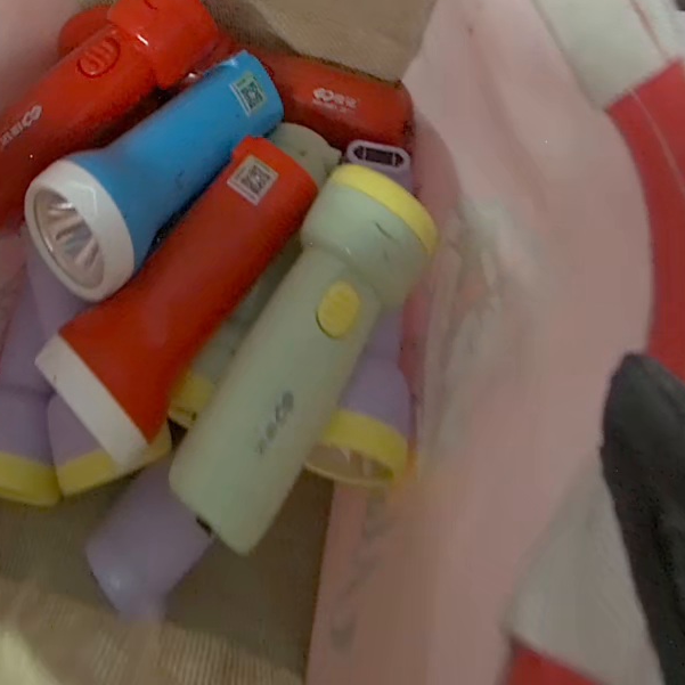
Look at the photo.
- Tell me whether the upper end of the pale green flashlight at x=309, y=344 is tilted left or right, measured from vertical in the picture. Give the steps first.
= Ends: upper x=398, y=181; lower x=206, y=530
Result: Right.
